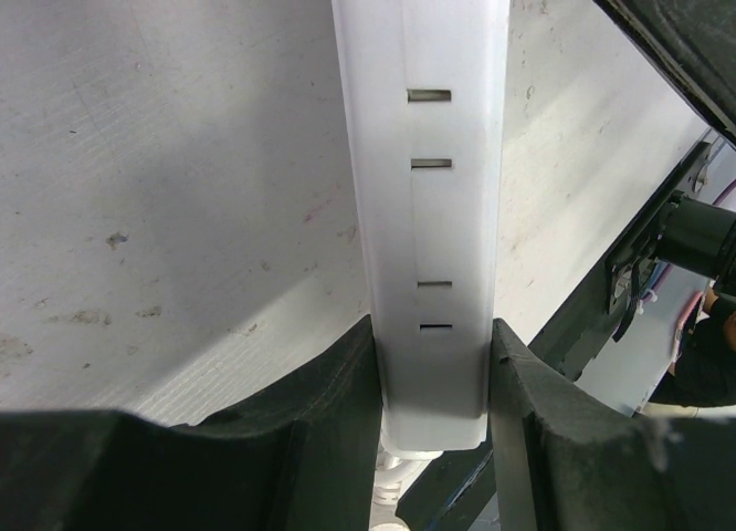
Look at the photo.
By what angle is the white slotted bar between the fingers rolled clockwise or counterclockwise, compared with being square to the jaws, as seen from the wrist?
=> 0°
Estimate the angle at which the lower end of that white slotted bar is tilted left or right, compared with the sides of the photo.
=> 2° right
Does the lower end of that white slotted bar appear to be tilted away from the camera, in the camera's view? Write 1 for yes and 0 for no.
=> 1
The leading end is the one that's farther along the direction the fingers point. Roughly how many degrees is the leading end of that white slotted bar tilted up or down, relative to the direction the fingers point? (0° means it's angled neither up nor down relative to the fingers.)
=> 73° up
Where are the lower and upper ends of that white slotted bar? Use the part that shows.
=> 435,450 and 416,0
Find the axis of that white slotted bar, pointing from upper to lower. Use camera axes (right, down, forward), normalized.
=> (0.10, 0.84, 0.53)
